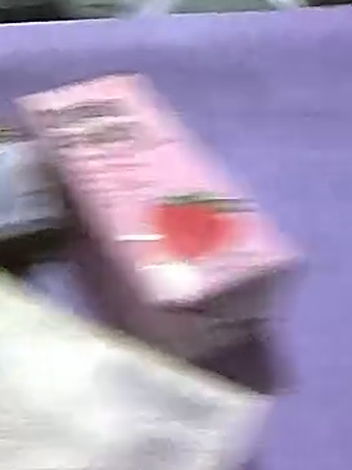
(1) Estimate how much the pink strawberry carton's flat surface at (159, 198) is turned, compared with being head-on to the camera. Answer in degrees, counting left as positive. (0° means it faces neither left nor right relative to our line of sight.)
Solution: -6
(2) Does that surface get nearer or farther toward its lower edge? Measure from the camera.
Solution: Nearer.
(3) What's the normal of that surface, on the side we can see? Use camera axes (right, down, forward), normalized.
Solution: (0.08, -0.69, -0.72)
